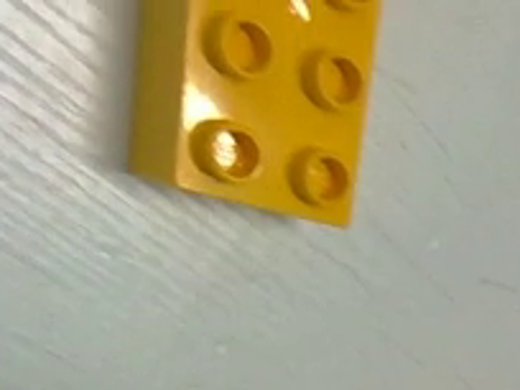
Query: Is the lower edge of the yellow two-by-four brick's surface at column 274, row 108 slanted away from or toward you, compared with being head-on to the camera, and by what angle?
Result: Away by 4 deg
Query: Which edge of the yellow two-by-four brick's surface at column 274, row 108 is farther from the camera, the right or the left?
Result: Right
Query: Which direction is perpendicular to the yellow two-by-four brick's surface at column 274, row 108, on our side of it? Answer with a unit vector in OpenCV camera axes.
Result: x=0.43, y=0.11, z=-0.90
